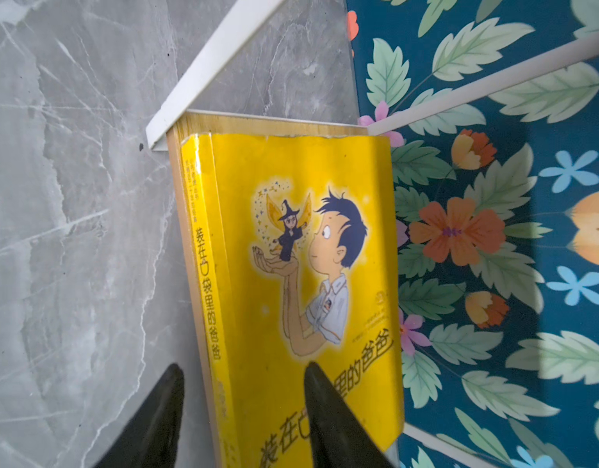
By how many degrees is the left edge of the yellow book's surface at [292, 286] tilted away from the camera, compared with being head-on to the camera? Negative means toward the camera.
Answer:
-43
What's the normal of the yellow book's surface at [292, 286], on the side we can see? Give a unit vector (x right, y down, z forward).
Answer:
x=0.70, y=0.01, z=-0.72
